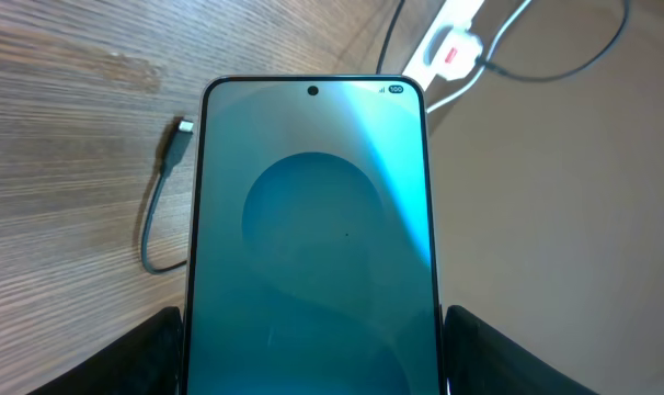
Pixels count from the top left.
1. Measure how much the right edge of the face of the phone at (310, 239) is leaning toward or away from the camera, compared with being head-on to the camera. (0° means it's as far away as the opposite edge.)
away by 1 deg
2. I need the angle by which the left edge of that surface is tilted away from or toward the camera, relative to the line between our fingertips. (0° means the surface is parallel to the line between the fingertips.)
toward by 1 deg
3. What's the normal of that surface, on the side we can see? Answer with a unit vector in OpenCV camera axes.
(0.08, -0.16, -0.98)
